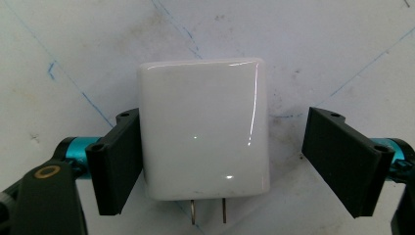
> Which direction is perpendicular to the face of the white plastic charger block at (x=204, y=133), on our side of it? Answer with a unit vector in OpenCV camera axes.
x=0.01, y=0.05, z=-1.00
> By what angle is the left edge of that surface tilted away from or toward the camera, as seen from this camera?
away by 1°
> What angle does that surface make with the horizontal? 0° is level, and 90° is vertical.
0°
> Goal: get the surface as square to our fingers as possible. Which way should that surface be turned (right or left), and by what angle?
0°
